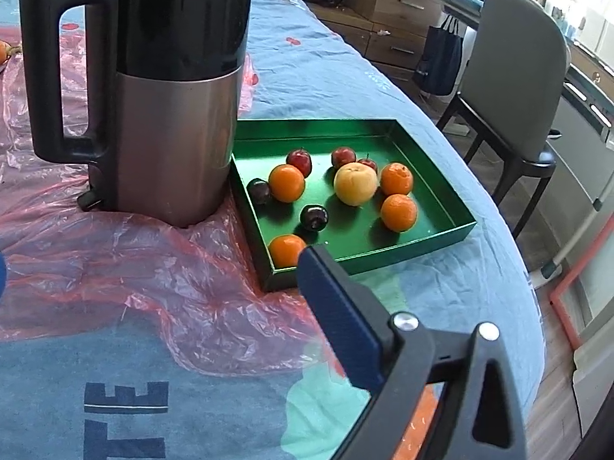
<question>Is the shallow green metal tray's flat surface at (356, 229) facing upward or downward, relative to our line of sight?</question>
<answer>up</answer>
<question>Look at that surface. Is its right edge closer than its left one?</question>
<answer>no</answer>
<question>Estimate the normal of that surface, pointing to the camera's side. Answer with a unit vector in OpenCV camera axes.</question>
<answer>[0.32, -0.62, -0.72]</answer>
